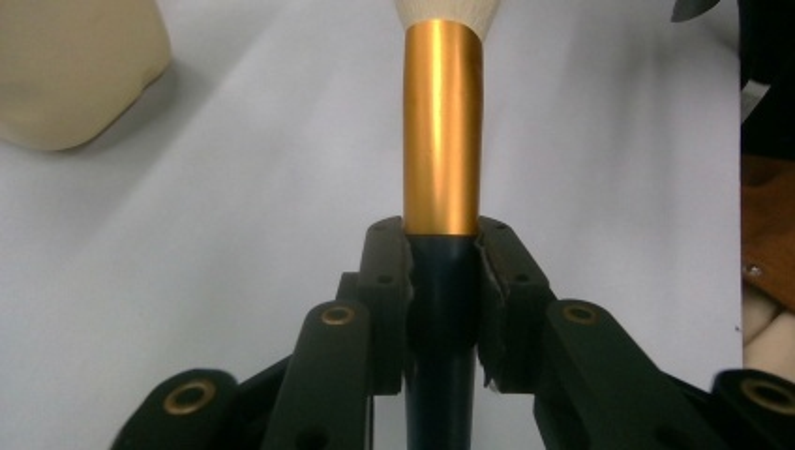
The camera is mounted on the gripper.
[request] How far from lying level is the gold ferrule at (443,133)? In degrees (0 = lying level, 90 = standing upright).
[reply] 31°
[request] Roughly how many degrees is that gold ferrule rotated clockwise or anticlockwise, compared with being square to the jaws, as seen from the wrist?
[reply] Anticlockwise by 1°
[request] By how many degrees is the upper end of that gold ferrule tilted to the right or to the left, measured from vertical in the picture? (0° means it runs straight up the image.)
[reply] To the left by 1°
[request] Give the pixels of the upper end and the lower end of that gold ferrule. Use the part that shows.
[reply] (442,20) and (444,235)
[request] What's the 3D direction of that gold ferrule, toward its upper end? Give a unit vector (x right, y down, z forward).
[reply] [-0.02, -1.00, -0.07]
